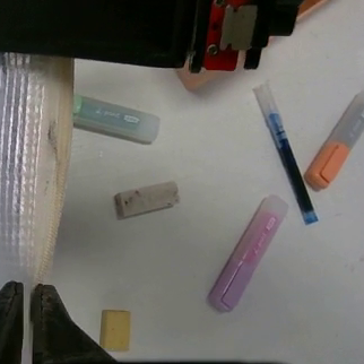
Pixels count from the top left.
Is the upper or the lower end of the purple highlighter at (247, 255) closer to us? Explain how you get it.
Ends: upper (278, 197); lower (218, 310)
Axis, lower to upper (right, down, forward): x=0.44, y=-0.80, z=0.40
Result: lower
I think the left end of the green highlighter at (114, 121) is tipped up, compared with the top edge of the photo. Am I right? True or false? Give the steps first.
Ends: left (71, 109); right (158, 133)
Result: true
